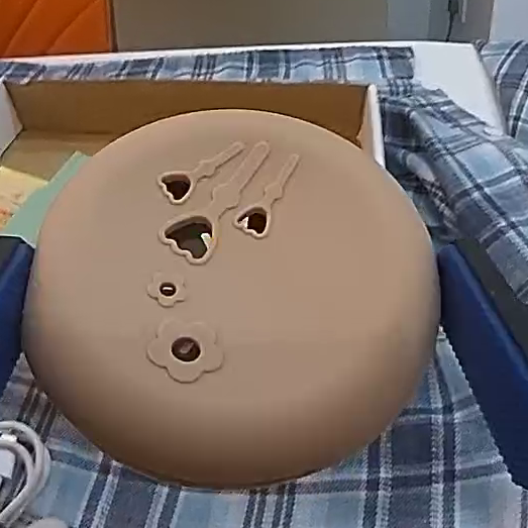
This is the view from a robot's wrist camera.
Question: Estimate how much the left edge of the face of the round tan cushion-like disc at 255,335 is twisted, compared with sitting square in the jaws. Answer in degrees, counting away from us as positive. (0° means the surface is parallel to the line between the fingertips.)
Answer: 1

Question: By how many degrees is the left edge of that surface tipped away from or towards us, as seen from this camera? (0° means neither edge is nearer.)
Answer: 1° towards

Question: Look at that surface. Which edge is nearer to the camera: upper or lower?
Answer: lower

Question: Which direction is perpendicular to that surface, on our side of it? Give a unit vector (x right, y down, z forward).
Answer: (0.03, -0.52, -0.85)

